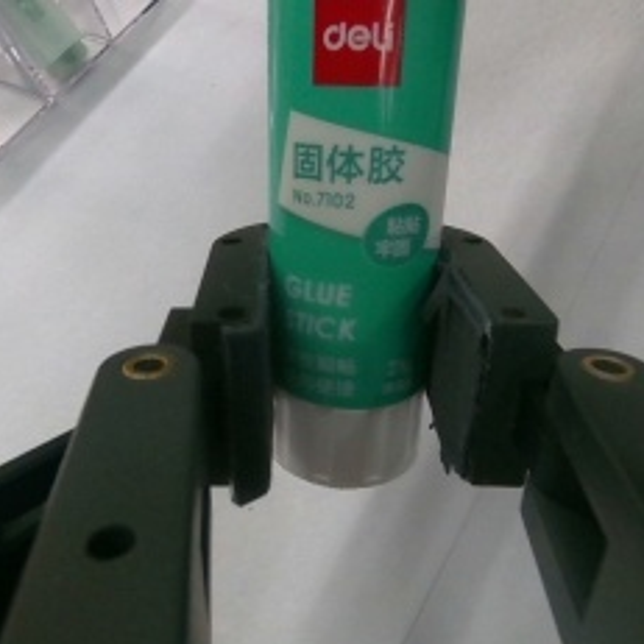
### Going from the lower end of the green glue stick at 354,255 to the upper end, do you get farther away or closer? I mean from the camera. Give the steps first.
Ends: upper 360,0; lower 348,487
Axis, lower to upper (right, down, forward): [0.01, -0.94, -0.34]
Result: closer

